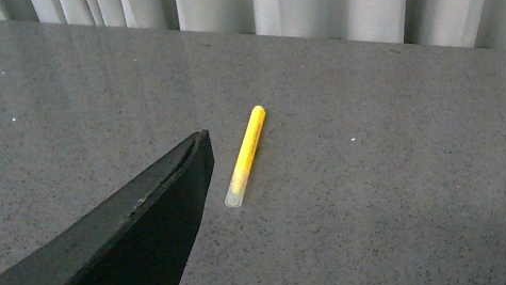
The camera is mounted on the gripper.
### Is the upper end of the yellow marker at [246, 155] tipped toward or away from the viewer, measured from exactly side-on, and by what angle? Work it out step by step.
Ends: upper [260, 106]; lower [232, 207]
Axis, lower to upper (right, down, forward): x=0.18, y=-0.71, z=0.68
Result: away by 42 degrees

